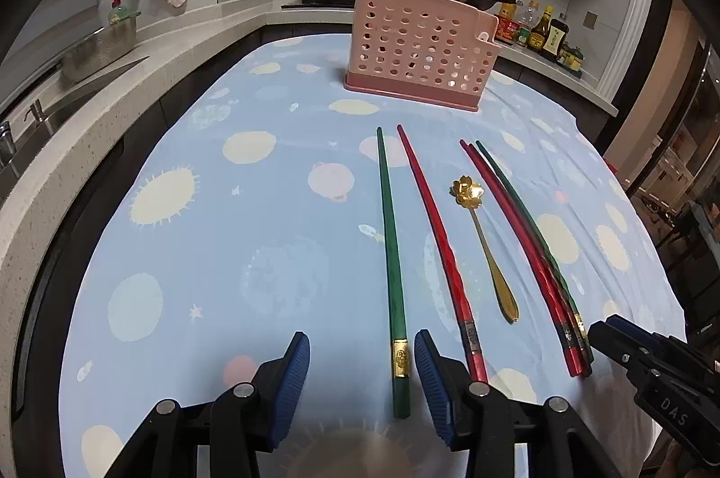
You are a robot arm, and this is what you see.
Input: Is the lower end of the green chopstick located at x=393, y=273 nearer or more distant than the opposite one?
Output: nearer
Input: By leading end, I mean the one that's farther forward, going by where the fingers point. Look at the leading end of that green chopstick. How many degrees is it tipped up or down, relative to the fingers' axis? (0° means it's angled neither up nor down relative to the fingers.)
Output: 43 degrees up
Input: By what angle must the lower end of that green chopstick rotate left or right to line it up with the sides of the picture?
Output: turn it 5 degrees left
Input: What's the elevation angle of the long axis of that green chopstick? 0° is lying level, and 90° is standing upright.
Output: 1 degree
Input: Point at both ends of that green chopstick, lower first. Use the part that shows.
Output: x=402, y=419 and x=378, y=127
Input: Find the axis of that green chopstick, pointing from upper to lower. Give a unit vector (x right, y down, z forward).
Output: [0.01, 0.80, -0.60]
